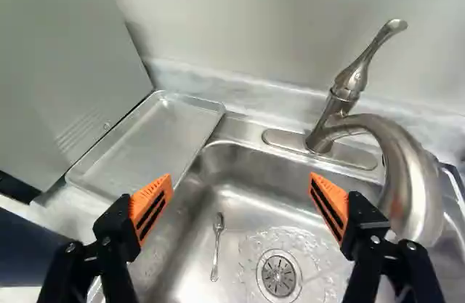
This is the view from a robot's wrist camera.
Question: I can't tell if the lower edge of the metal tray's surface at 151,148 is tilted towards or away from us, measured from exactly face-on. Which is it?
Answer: Towards us

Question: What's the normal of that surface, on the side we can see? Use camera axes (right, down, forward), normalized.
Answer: [-0.03, -0.57, -0.82]

